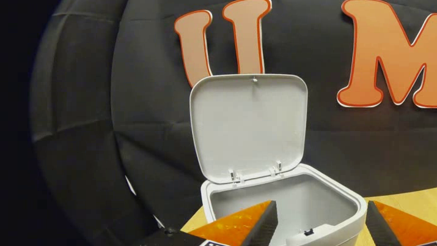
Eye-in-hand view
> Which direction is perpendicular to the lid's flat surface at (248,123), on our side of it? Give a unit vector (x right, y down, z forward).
(0.16, 0.33, -0.93)
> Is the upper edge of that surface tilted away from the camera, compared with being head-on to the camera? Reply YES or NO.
NO
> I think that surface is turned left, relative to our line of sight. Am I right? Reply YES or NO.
NO
